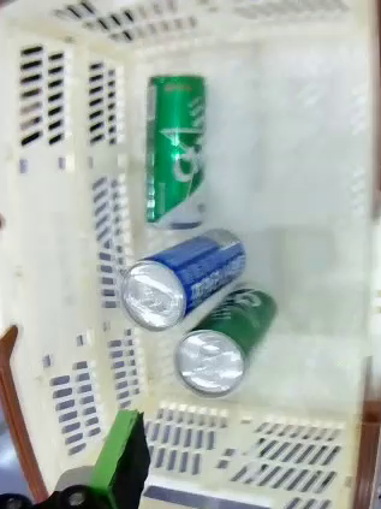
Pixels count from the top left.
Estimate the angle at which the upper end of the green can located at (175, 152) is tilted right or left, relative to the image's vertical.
1° right
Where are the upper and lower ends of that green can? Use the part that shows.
(178, 76) and (175, 228)
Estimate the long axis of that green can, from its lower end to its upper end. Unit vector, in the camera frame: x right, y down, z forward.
x=-0.01, y=-0.98, z=-0.18
